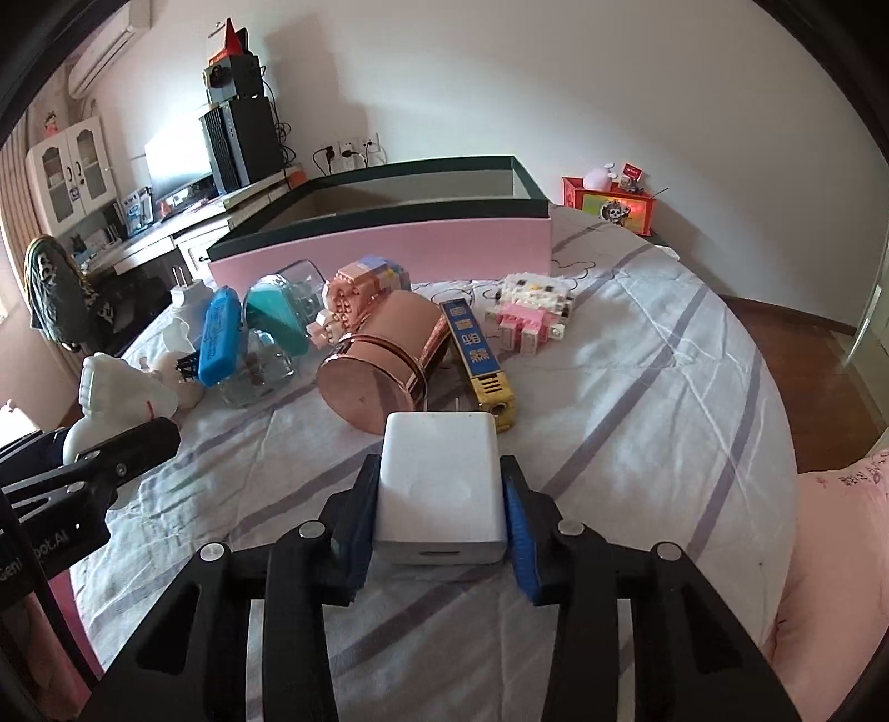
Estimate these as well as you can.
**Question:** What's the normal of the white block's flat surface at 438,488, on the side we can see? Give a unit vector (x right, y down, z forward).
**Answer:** [-0.08, -0.75, -0.65]

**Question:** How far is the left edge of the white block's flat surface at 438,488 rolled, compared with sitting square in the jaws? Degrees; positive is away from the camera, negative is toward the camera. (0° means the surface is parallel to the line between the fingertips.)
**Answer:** 5

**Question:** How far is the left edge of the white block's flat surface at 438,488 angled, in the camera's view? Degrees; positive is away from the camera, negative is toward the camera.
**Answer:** 6

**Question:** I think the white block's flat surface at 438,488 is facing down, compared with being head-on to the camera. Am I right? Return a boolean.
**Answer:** false

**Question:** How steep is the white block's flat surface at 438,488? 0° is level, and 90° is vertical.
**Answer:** 1°

